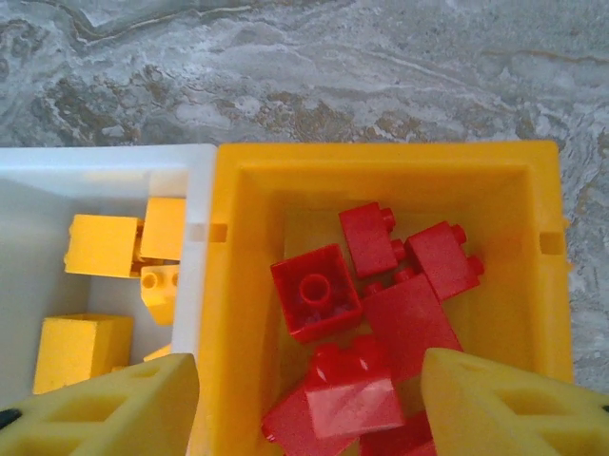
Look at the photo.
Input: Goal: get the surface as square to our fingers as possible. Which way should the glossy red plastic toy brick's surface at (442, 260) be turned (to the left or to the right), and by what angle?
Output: Turn it 9° to the right
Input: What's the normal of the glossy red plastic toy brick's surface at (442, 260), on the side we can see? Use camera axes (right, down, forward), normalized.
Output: (-0.14, -0.17, -0.97)
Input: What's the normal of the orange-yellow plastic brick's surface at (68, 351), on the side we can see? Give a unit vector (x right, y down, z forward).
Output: (-0.16, -0.14, -0.98)
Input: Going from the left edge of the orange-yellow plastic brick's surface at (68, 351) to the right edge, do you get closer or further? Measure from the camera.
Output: Closer
